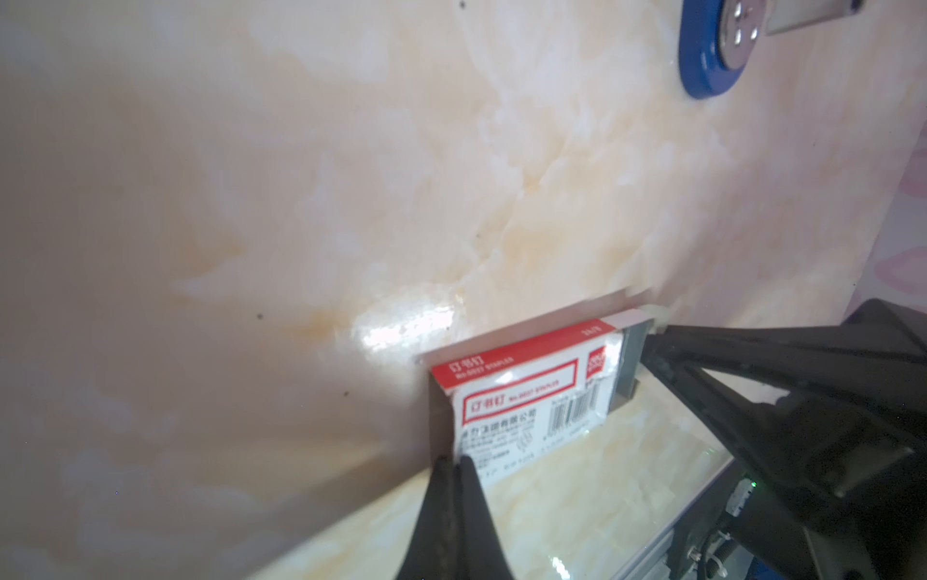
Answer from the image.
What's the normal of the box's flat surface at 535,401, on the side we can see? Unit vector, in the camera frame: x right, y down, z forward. x=0.51, y=0.28, z=-0.82
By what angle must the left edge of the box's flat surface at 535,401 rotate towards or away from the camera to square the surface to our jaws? turn it away from the camera by 28 degrees
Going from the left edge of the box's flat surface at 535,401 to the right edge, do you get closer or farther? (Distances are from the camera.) farther
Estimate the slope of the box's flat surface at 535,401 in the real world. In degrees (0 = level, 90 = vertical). 2 degrees
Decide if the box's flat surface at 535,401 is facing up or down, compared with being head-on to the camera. down
